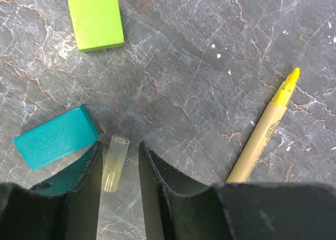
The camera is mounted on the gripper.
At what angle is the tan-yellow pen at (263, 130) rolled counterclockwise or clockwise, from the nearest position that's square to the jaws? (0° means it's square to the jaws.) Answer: clockwise by 26 degrees
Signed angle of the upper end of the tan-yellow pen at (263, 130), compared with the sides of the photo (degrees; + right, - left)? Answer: 29
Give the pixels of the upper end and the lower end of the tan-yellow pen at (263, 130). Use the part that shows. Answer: (298, 67) and (232, 186)
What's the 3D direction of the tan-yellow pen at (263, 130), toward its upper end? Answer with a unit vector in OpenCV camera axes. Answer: [0.39, -0.91, -0.13]
